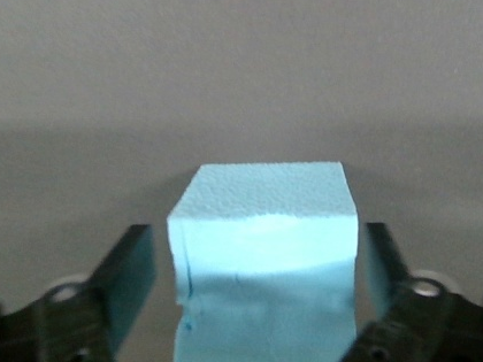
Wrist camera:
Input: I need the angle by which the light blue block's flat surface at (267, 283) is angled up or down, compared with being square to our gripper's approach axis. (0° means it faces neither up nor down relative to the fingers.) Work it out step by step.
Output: Normal (right, down, forward): [-0.10, 0.33, -0.94]
Fingers: [0.10, -0.28, 0.95]
Result: 3° down
